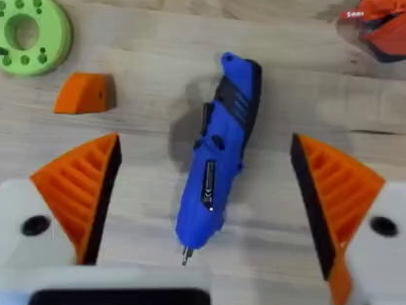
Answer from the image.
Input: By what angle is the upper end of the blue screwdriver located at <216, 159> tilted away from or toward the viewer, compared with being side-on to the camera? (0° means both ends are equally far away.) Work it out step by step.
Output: Ends: upper <247, 58>; lower <184, 265>
Axis, lower to upper (right, down, forward): [0.29, -0.95, -0.10]
Result: toward the viewer by 7°
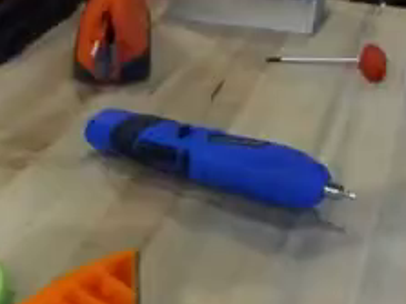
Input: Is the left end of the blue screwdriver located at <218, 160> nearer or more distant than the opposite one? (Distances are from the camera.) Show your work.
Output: Ends: left <88, 121>; right <353, 200>
Axis, right to left (right, down, forward): [-0.88, -0.26, 0.39]
Result: more distant
